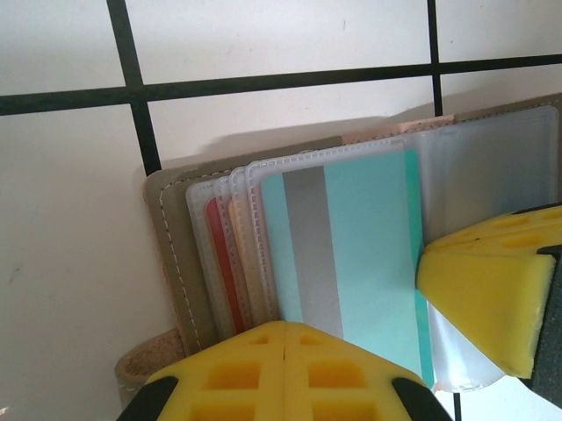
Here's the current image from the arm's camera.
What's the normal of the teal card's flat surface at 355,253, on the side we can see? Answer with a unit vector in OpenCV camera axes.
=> x=0.43, y=0.10, z=-0.90
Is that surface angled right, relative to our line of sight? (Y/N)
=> Y
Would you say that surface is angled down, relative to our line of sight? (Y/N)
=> Y
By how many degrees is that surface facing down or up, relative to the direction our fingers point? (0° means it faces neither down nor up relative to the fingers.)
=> up by 20 degrees
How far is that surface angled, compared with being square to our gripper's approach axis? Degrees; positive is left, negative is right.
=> -27
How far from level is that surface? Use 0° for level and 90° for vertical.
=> 1 degree
